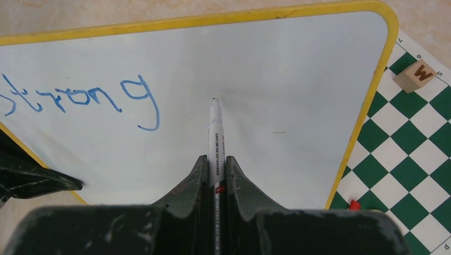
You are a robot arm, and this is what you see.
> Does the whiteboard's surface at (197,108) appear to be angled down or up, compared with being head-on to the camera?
Down
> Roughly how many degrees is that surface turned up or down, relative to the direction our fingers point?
7 degrees up
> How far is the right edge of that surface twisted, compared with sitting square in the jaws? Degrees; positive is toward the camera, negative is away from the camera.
4
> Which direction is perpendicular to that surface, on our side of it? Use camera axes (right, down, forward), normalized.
x=-0.06, y=0.67, z=-0.74
